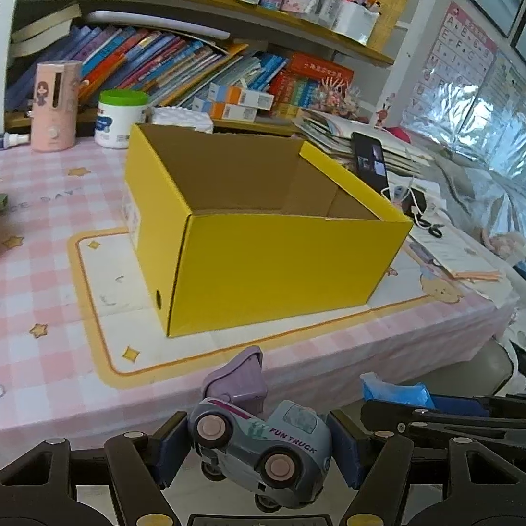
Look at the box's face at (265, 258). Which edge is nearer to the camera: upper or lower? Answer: The upper edge.
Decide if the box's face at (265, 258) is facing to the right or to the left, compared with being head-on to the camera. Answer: To the right.
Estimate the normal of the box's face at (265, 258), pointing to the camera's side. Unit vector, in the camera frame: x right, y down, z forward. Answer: [0.44, 0.63, -0.65]
